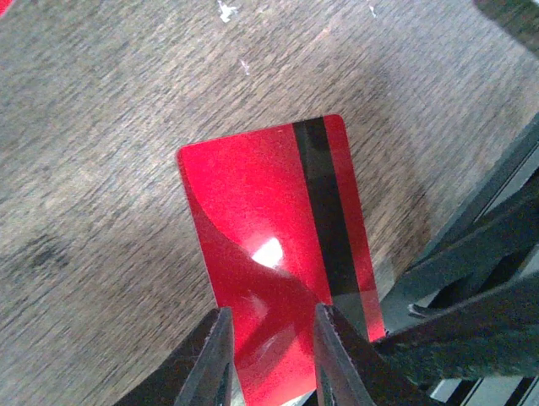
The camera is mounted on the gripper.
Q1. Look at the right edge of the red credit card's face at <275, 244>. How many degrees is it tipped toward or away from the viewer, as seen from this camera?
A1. away by 21 degrees

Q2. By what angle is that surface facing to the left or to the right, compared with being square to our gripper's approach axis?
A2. right by 22 degrees

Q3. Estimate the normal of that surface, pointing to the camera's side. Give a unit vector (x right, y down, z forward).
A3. (0.34, 0.04, -0.94)

